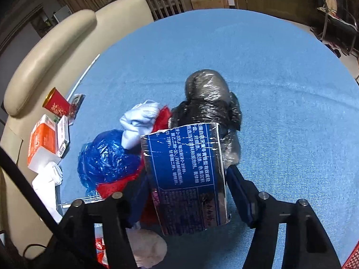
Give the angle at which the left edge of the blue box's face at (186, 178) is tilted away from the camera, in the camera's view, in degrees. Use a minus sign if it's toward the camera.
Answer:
0
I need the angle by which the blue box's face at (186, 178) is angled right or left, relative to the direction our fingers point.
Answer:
Right by 1°
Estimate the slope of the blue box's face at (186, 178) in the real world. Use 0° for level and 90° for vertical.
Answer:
31°
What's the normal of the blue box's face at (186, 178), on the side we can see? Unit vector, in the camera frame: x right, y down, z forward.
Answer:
x=-0.05, y=0.01, z=-1.00
